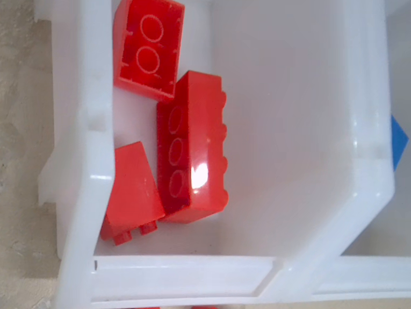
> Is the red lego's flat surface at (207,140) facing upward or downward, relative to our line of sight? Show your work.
Normal (right, down, forward): (0.54, -0.32, -0.78)
Result: Up.
